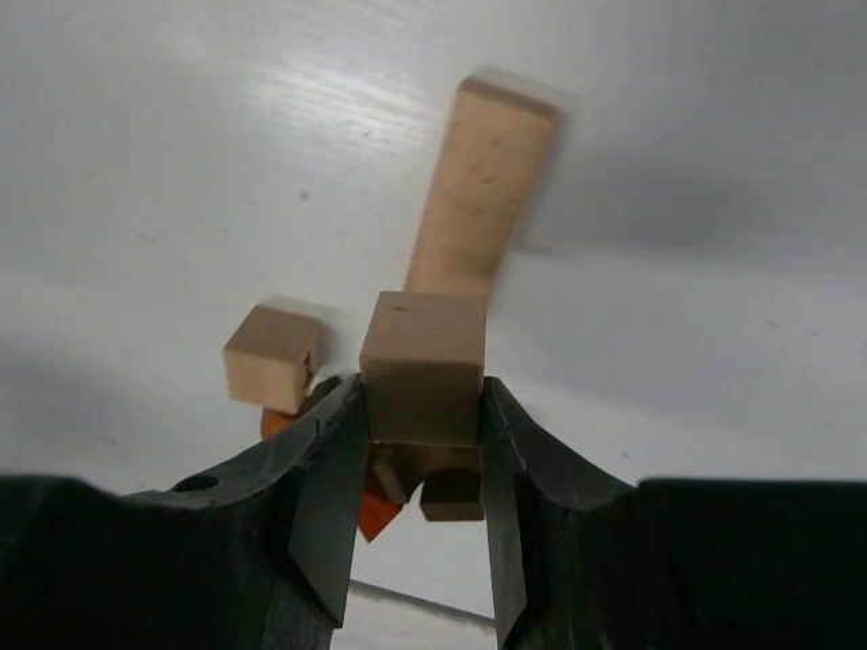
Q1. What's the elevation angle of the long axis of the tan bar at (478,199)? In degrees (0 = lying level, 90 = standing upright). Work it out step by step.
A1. Ends: upper (515,86); lower (444,303)
Axis, lower to upper (right, down, forward): (0.24, -0.75, -0.61)
Up: (-0.17, 0.60, -0.78)
Result: 1 degree

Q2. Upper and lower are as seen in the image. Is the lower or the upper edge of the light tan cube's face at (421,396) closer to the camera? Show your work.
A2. Normal (right, down, forward): (-0.13, 0.59, -0.80)
Result: the upper edge

